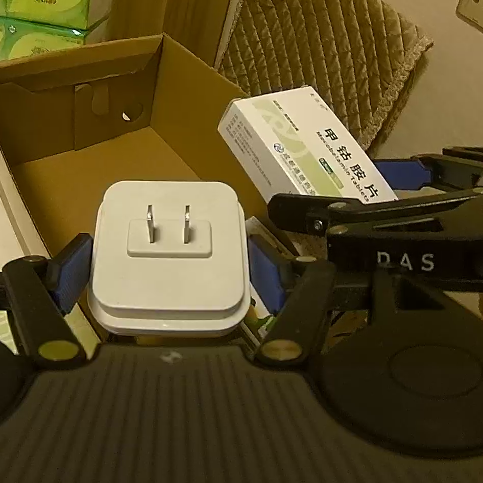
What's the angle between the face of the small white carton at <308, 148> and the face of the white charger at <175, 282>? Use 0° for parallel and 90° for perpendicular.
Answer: 19 degrees.
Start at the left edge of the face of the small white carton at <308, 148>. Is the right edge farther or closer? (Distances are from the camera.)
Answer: Farther.
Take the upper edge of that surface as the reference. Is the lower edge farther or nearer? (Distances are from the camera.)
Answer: Nearer.
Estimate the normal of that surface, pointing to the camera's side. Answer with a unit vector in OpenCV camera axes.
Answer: [0.41, -0.40, -0.82]
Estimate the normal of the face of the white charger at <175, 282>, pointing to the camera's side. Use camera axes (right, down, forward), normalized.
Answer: [0.11, -0.52, -0.85]
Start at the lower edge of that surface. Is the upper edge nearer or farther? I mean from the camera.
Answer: Farther.
